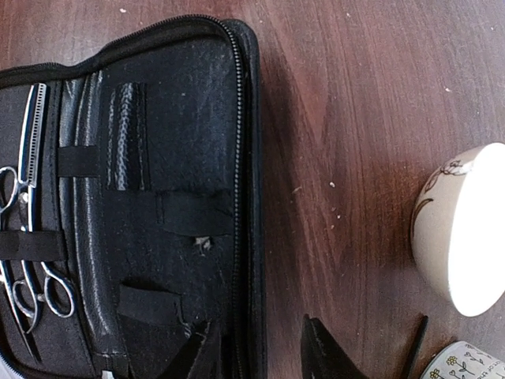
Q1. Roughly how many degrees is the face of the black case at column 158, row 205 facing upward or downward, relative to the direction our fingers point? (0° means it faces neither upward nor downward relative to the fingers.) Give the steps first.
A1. Normal (right, down, forward): (-0.25, 0.06, -0.97)
Fingers: (0.02, -0.41, 0.91)
Result: 21 degrees up

